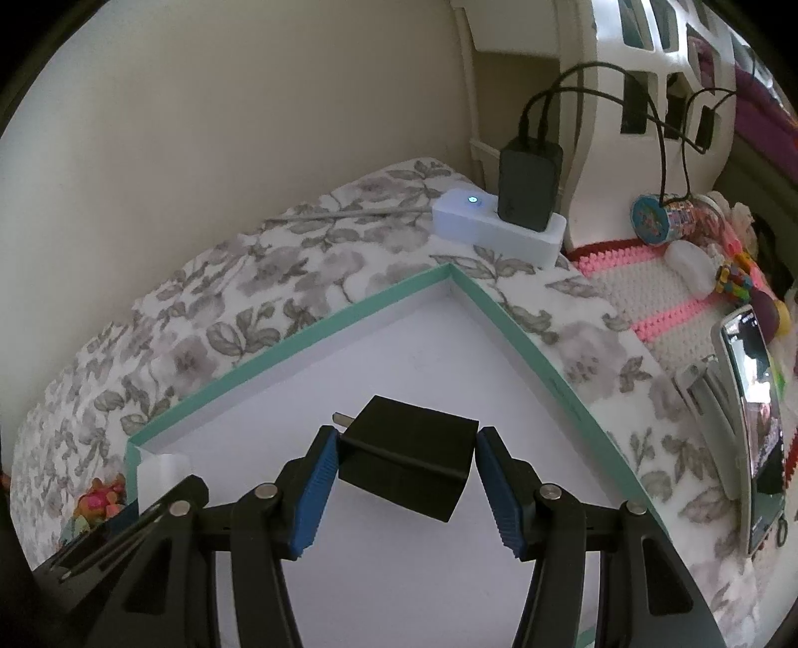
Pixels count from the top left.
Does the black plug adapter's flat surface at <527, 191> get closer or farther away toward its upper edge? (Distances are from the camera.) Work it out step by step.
Normal (right, down, forward): (-0.50, 0.75, -0.43)
Result: Closer.
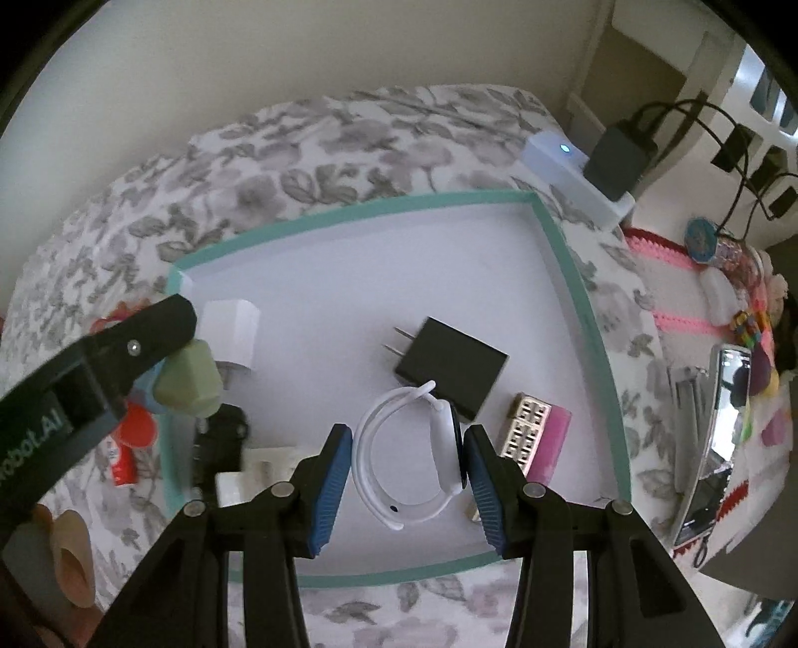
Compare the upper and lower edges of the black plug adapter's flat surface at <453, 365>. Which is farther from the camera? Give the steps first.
Normal (right, down, forward): (-0.12, -0.40, -0.91)
Result: Upper.
